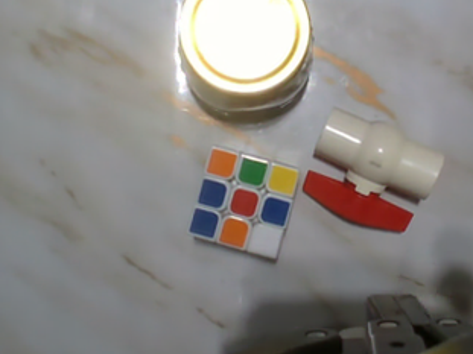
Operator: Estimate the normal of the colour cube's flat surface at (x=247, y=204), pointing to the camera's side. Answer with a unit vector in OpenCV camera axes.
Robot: x=-0.05, y=0.03, z=-1.00
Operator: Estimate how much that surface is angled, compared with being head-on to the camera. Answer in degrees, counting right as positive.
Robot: -2
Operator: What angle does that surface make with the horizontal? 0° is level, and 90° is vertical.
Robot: 1 degree
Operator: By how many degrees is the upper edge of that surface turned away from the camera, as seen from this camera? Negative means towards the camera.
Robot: -4
